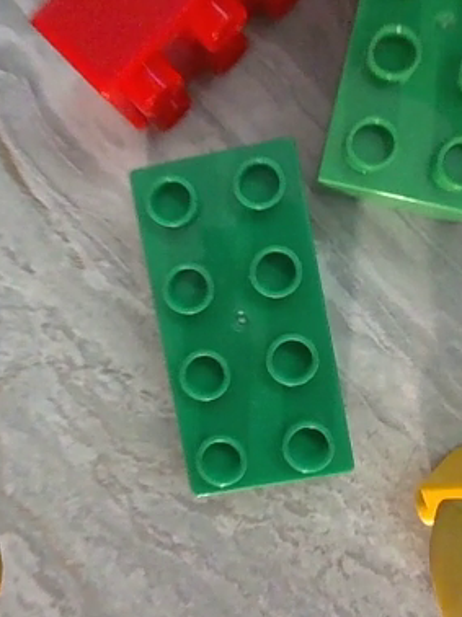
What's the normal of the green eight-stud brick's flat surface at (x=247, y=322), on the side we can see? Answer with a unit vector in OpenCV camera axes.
(-0.06, 0.05, -1.00)
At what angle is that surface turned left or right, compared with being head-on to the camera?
Left by 2 degrees.
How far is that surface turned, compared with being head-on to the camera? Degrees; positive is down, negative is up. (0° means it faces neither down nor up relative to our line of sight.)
4
